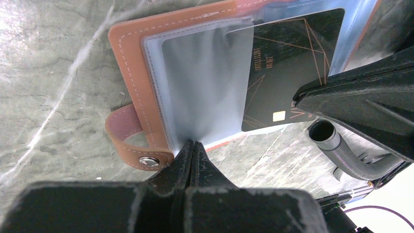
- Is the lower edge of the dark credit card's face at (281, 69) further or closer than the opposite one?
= Further
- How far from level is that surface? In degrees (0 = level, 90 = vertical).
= 14 degrees
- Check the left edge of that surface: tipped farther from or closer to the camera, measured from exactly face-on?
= Closer to the camera
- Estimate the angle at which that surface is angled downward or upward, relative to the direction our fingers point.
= Upward by 7 degrees
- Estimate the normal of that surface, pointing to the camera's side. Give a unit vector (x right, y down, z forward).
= [0.17, 0.68, -0.72]
